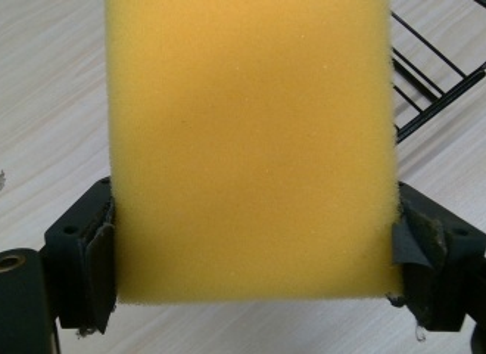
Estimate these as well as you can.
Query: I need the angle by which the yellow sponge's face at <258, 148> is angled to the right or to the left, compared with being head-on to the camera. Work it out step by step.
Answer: Normal (right, down, forward): [0.04, -0.03, -1.00]
Result: 5 deg right
